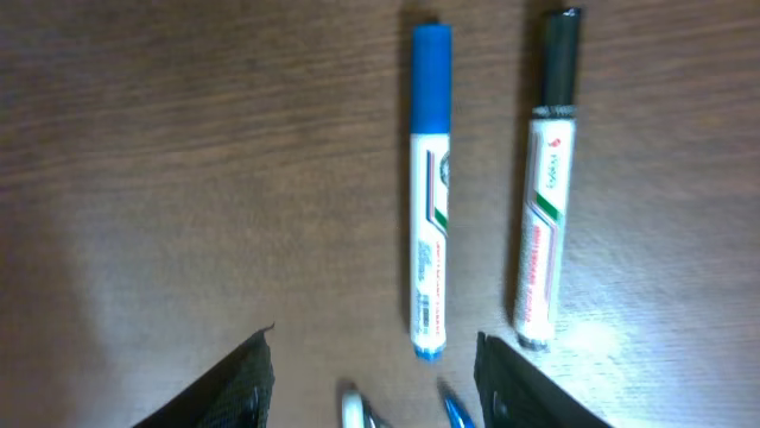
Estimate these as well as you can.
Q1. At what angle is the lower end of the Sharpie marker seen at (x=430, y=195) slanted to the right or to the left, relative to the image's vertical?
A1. left by 1 degree

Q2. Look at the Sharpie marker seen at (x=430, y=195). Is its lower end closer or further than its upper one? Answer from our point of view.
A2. further

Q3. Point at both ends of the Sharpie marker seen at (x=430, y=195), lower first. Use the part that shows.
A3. (x=427, y=360) and (x=432, y=24)

